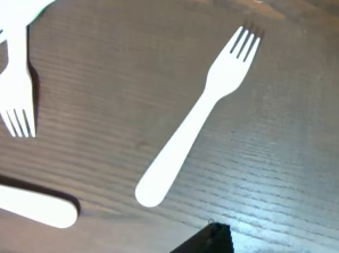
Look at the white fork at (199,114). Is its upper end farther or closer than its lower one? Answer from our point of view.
Closer.

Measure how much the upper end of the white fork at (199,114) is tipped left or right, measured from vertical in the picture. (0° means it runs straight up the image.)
Right by 33 degrees.

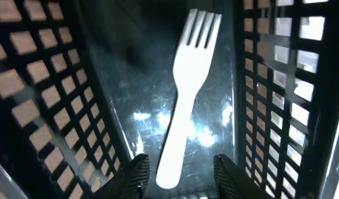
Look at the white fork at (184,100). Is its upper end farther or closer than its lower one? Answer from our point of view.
Closer.

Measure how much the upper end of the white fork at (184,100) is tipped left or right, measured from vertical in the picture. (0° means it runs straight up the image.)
Right by 11 degrees.

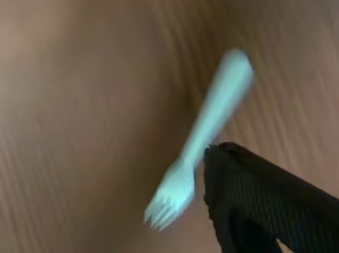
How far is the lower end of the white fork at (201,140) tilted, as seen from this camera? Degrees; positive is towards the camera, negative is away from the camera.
1

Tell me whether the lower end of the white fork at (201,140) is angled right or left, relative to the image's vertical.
Left.

